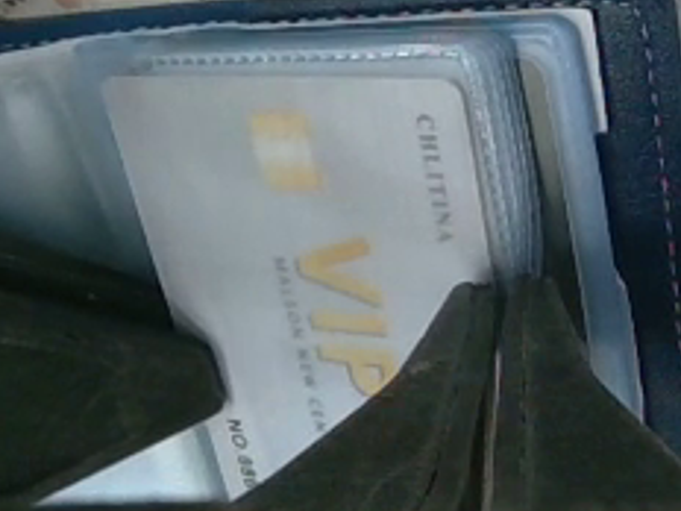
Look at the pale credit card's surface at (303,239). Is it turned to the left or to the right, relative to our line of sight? Left.
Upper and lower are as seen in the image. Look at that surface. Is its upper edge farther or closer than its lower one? Closer.
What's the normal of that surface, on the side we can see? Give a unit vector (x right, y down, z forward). x=-0.50, y=0.51, z=-0.70
